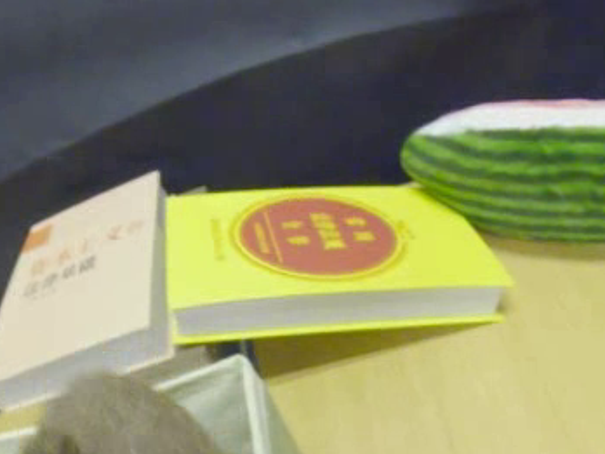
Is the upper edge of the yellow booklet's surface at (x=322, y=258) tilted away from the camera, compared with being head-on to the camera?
Yep.
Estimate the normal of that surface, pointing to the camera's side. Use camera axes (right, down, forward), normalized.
x=0.05, y=-0.87, z=-0.49
